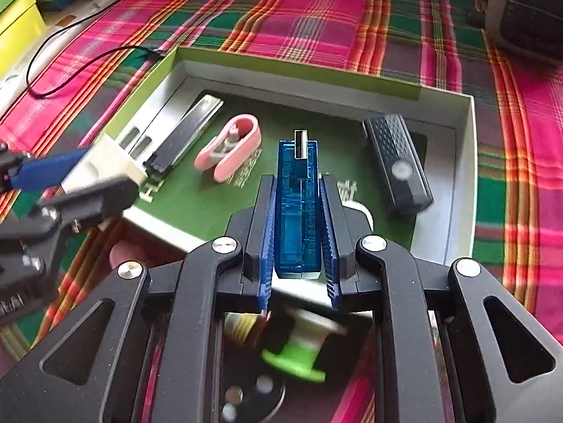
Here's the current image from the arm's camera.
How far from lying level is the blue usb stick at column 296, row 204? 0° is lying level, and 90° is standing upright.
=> 9 degrees
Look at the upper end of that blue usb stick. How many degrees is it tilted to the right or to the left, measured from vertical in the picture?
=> 0 degrees
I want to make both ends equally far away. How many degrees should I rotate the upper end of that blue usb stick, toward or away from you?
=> turn it 16 degrees toward me
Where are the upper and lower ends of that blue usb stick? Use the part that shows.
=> column 296, row 130 and column 296, row 278
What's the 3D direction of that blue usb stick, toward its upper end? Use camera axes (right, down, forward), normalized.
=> [0.01, -0.97, 0.24]
